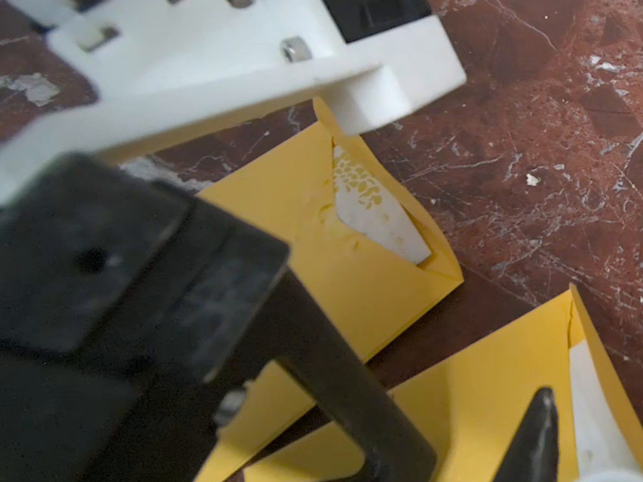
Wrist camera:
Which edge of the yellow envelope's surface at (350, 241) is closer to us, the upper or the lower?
The lower edge.
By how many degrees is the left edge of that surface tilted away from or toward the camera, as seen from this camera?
31° away from the camera.
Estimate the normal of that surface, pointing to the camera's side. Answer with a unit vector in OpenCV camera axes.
(-0.48, -0.47, -0.74)
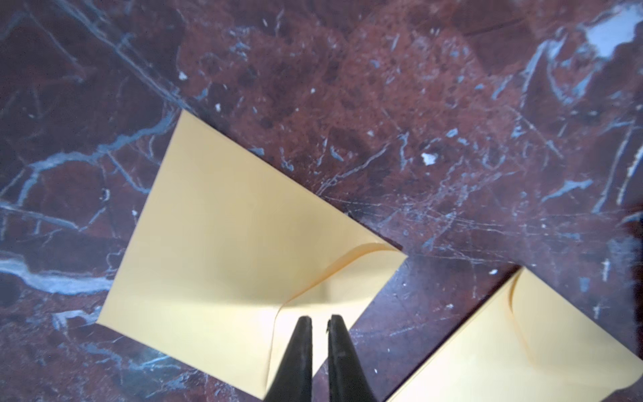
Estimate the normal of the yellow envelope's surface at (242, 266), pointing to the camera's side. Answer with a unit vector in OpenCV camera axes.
(0.03, 0.29, -0.96)
